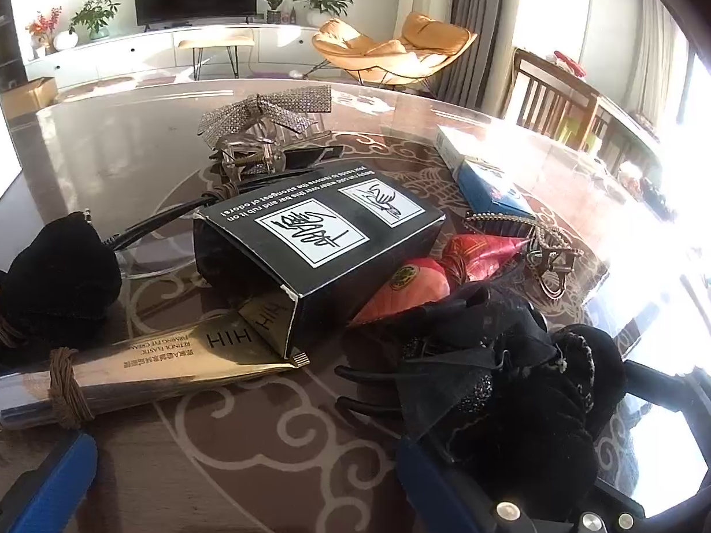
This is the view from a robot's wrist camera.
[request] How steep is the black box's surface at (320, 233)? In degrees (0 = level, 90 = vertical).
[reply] 3 deg.
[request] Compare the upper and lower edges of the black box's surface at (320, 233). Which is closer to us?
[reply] The lower edge.
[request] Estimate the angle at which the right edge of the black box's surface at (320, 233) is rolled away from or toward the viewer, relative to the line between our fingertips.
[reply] 2 deg away from the viewer.
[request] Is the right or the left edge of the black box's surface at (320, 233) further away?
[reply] The right edge.
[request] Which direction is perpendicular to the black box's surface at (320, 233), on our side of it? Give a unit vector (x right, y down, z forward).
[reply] [0.27, -0.72, -0.63]
